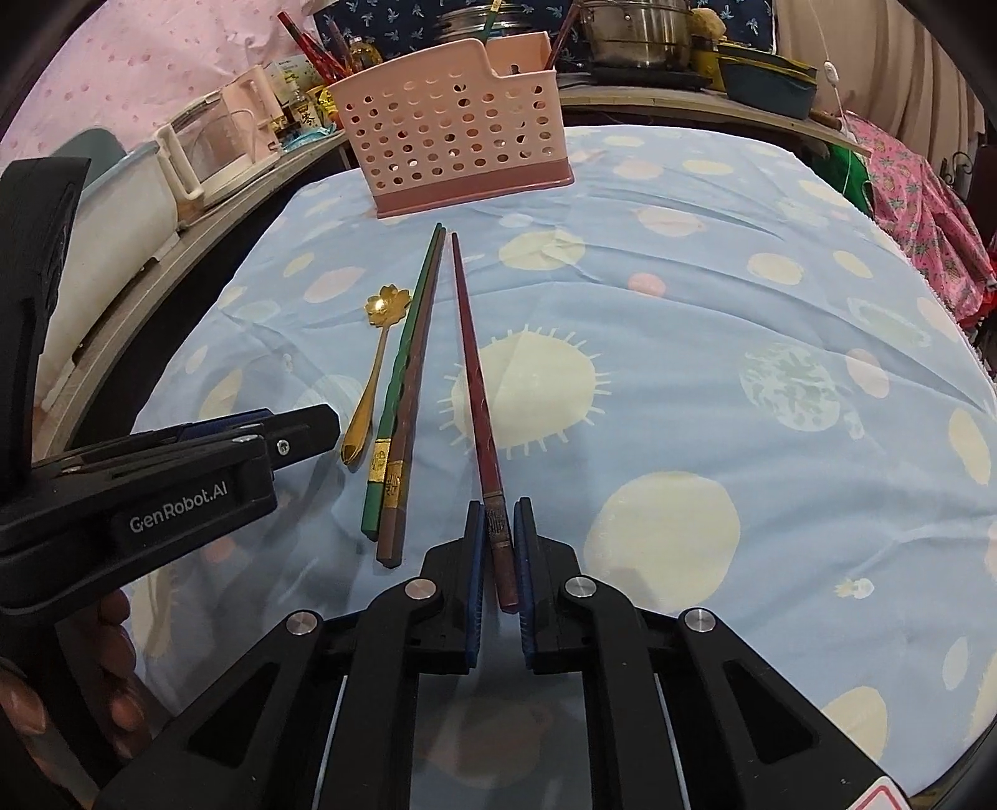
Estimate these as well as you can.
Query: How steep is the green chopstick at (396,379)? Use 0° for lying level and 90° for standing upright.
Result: 1°
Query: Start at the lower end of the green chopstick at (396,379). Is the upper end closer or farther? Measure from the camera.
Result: farther
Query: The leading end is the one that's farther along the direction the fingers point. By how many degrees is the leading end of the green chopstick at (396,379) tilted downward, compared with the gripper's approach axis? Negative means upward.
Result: -38
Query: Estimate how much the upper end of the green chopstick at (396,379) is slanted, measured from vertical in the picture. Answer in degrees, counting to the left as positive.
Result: -13
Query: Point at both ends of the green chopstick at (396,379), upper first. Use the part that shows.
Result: (439,223) and (367,539)
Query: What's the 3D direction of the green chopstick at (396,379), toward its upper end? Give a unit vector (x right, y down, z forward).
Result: (0.00, -0.78, 0.63)
